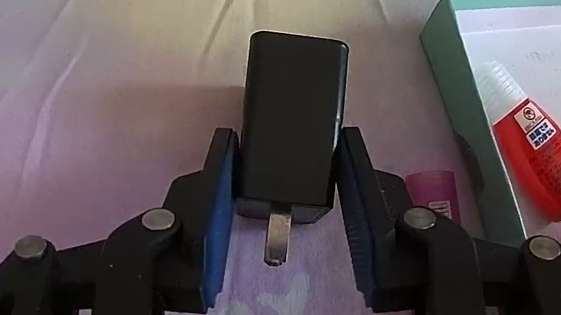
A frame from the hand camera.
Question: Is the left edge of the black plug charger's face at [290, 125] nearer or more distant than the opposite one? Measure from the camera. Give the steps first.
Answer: Normal (right, down, forward): [0.12, -0.18, -0.98]
Result: Nearer

